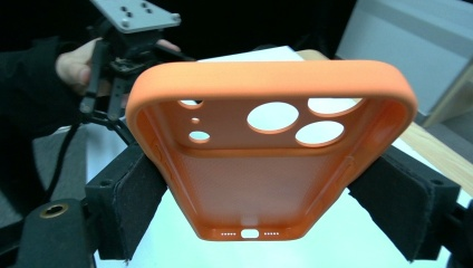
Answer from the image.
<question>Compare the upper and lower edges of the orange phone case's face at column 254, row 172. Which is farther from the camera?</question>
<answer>lower</answer>
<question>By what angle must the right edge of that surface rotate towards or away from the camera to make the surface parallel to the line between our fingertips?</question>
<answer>0°</answer>
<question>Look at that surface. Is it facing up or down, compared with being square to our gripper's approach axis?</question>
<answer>down</answer>
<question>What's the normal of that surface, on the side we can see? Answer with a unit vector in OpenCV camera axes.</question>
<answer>[0.00, 0.78, -0.63]</answer>
